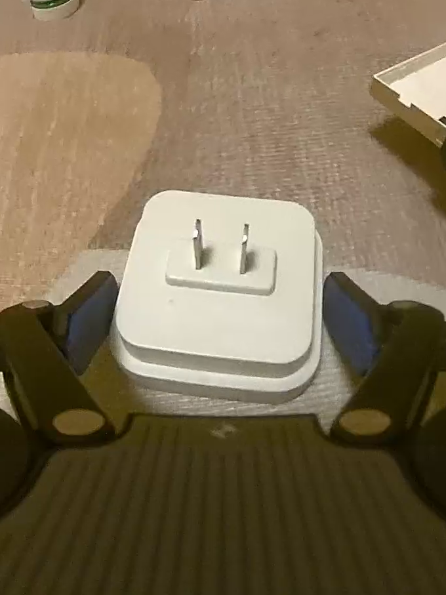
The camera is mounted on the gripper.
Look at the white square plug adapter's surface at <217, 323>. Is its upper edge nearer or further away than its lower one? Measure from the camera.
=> further away
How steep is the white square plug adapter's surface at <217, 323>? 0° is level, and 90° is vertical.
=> 3°
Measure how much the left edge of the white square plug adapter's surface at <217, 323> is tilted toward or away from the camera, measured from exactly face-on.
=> away by 1°
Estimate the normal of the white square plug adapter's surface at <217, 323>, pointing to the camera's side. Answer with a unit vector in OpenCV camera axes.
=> (0.00, -0.45, -0.89)
